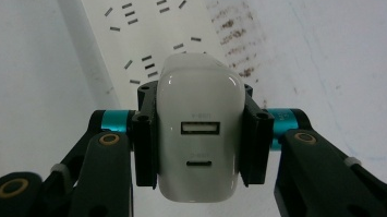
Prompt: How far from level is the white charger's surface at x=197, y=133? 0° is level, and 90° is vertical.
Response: 13°

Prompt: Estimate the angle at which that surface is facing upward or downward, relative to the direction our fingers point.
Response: 6° upward

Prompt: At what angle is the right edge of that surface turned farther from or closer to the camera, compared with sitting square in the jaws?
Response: 0°

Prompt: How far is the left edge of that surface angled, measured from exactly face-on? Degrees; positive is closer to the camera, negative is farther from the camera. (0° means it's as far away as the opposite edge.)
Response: 8

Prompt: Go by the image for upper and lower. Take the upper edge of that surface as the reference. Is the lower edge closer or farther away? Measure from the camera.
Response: farther away

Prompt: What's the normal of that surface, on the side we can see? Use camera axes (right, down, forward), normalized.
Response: x=0.11, y=0.30, z=-0.95

